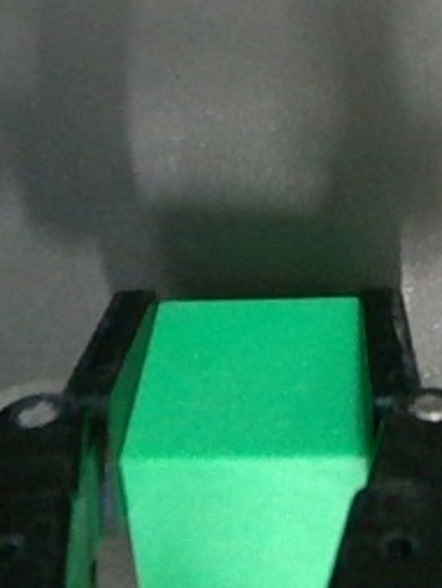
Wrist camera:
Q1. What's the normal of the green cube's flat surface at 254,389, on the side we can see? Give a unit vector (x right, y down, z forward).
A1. (-0.09, -0.76, -0.65)

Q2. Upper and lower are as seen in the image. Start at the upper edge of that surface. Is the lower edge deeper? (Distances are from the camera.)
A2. no

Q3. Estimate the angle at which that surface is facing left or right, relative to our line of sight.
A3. 5° left

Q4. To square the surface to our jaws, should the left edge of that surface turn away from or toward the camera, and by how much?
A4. turn it 1° toward the camera

